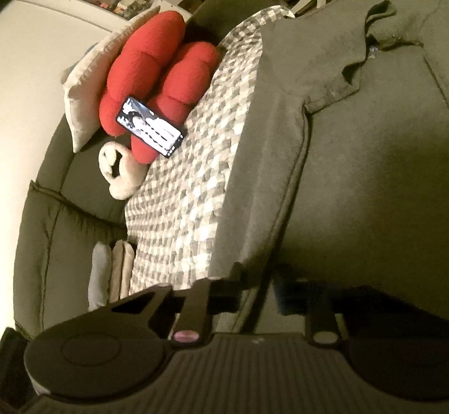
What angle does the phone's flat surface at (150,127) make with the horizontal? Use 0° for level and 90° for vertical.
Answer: 70 deg
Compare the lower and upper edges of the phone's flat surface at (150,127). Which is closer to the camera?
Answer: upper
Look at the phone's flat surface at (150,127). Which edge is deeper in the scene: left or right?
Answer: left
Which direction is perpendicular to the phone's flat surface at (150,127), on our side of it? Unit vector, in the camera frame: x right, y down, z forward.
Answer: x=-0.10, y=0.56, z=-0.82
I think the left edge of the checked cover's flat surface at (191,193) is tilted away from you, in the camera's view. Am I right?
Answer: yes
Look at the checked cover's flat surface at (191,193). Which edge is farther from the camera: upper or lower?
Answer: upper
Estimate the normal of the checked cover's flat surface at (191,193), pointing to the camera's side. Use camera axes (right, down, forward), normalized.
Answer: x=-0.84, y=-0.30, z=-0.46
